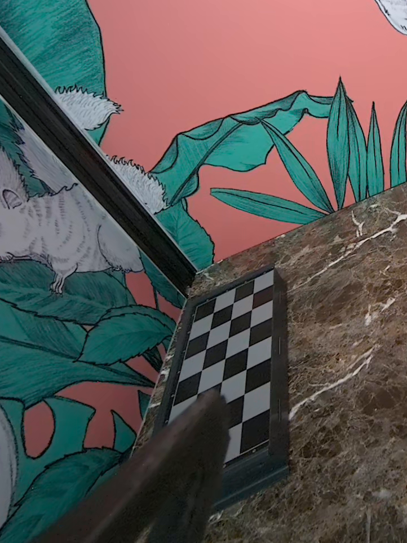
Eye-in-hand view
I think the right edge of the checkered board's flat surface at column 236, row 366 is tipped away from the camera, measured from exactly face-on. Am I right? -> no
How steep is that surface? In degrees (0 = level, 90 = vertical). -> 0 degrees
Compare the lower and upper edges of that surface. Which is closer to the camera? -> lower
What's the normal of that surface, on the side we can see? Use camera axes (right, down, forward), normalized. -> x=-0.55, y=-0.69, z=-0.46
